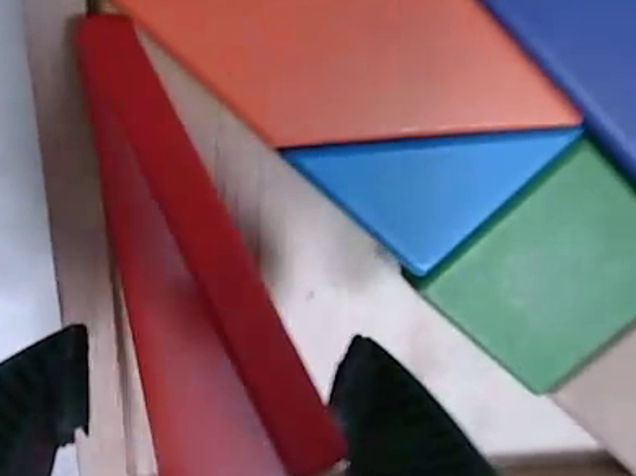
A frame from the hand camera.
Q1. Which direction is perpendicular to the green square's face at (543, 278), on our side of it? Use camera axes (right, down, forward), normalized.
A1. [0.27, 0.37, -0.89]

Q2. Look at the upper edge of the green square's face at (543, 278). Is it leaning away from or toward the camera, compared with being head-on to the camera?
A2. toward

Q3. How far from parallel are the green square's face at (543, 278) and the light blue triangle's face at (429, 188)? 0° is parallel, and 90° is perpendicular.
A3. 1°

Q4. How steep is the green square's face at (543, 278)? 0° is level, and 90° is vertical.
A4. 1°

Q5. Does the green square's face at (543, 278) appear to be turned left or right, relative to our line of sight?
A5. right

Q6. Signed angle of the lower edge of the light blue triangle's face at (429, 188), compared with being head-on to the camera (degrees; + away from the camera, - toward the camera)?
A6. 19

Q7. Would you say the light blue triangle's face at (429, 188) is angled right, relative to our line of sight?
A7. yes

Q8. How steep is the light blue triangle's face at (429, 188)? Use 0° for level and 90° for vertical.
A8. 2°

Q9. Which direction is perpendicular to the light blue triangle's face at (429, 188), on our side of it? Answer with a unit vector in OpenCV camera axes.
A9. [0.27, 0.36, -0.90]

